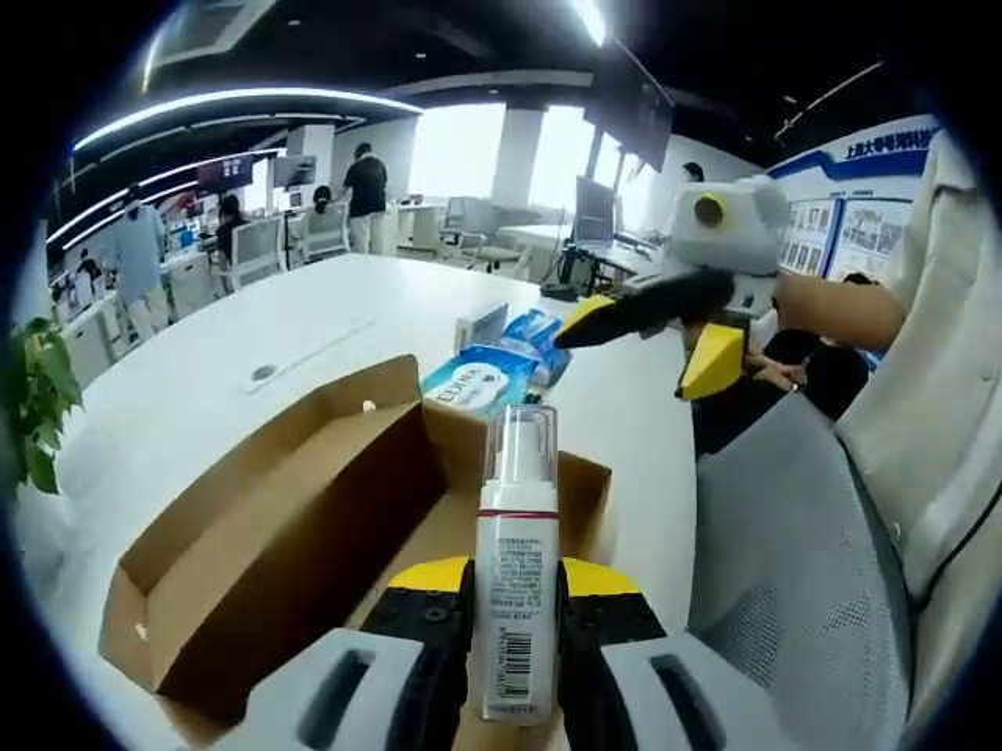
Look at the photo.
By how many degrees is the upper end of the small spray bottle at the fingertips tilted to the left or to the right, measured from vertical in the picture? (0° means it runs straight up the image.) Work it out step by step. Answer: Ends: upper 521,405; lower 516,723
Result: 1° to the right
